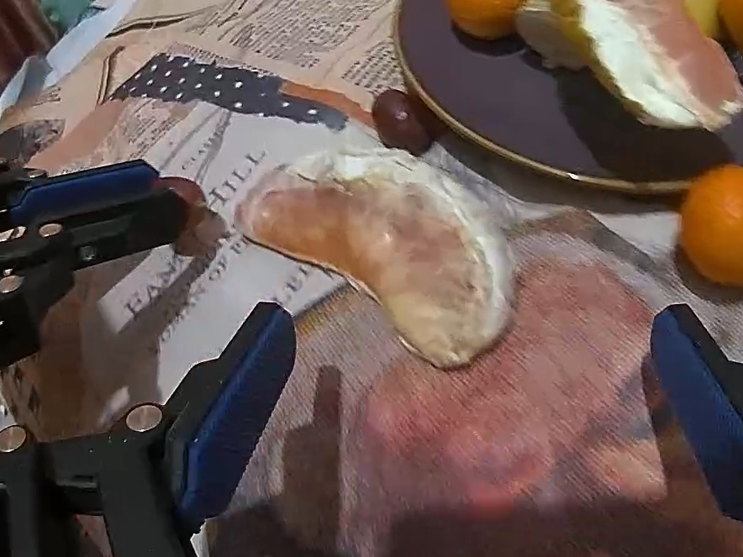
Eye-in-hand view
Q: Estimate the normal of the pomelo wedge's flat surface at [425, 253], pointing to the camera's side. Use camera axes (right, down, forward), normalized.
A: [-0.46, -0.18, -0.87]
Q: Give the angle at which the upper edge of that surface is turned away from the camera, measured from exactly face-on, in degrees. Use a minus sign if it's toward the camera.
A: 14
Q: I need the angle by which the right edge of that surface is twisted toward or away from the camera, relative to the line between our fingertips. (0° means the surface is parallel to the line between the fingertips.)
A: 17° toward
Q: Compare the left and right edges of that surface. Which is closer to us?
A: right
